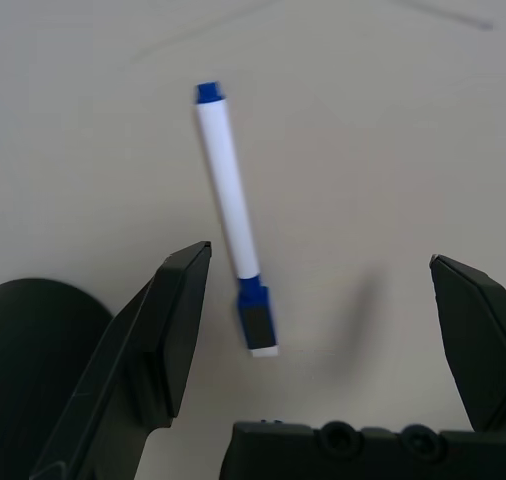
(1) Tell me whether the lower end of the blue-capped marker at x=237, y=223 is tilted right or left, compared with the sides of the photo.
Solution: Right.
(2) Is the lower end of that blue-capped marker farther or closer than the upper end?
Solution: Farther.
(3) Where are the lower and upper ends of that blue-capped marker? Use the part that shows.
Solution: x=266, y=357 and x=207, y=83
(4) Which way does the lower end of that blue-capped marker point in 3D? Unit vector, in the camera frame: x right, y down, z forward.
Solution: (0.18, 0.89, 0.41)
